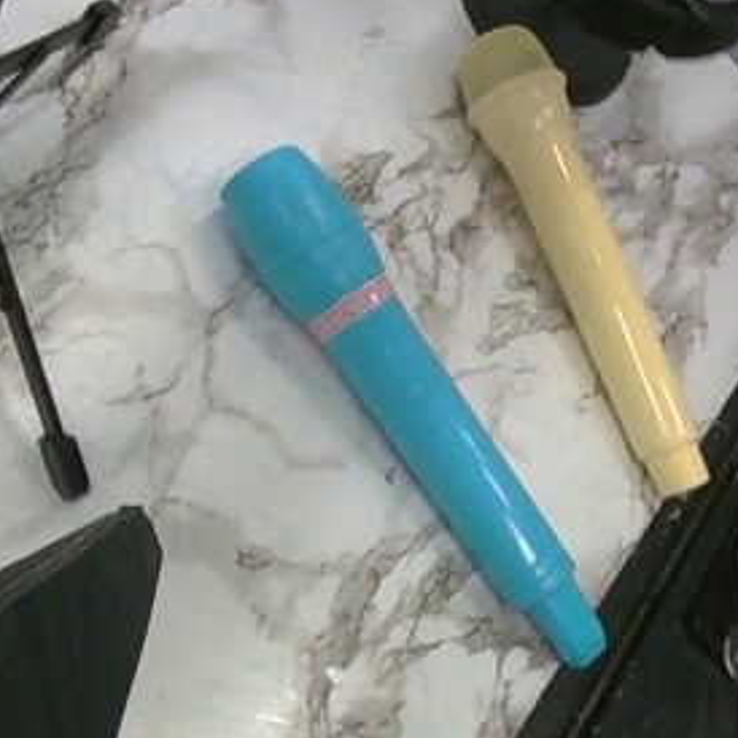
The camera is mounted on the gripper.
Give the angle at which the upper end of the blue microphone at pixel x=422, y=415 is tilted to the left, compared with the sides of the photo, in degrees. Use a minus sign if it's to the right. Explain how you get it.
Ends: upper x=247, y=164; lower x=593, y=660
Result: 35
